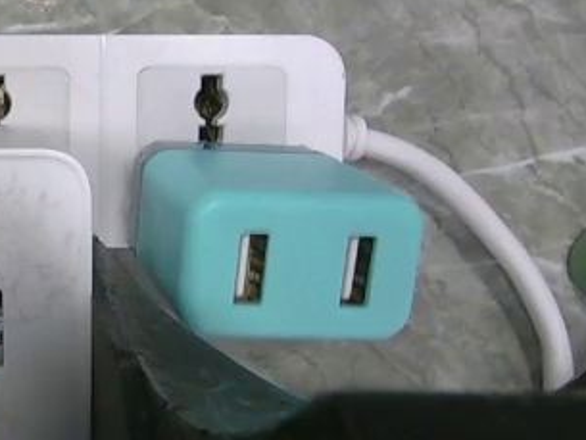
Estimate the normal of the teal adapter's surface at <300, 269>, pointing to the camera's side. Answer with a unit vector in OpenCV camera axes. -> [0.36, 0.22, -0.91]
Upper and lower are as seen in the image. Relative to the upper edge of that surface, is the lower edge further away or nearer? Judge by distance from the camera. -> Further away.
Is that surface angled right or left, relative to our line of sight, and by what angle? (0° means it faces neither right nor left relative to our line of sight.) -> Right by 22°.
